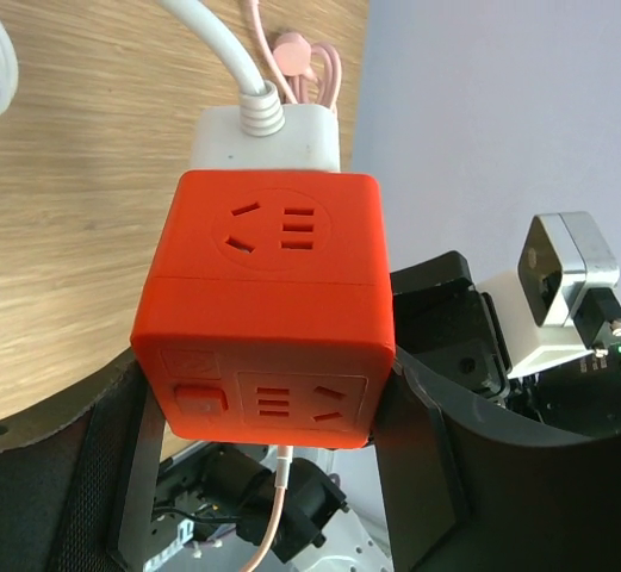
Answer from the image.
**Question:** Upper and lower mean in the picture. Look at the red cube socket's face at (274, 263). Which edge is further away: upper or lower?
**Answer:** the upper edge

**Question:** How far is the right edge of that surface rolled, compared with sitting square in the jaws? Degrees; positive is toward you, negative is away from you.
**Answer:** 1

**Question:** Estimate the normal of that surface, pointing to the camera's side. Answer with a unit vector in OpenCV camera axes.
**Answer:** [0.05, -0.61, -0.79]

